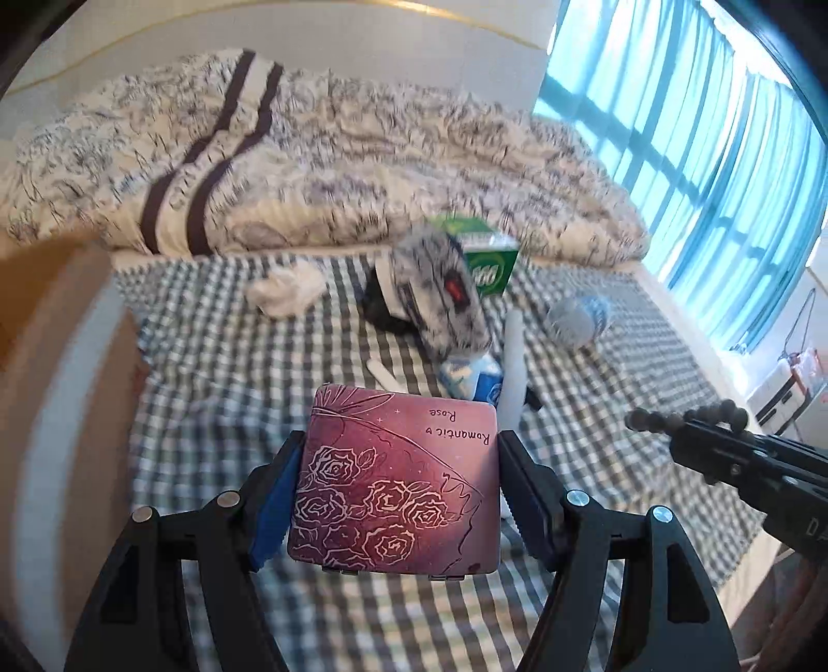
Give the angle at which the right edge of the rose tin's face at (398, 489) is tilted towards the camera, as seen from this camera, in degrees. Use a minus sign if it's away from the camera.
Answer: -2
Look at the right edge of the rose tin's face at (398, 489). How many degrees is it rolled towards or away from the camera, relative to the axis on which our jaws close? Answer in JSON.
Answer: {"direction": "away", "degrees": 2}
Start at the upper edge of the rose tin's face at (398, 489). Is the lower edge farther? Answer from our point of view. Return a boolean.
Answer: False
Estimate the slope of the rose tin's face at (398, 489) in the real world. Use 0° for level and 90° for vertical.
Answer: 10 deg
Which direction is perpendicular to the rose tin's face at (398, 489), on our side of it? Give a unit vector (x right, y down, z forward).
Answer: (0.08, -0.62, -0.78)
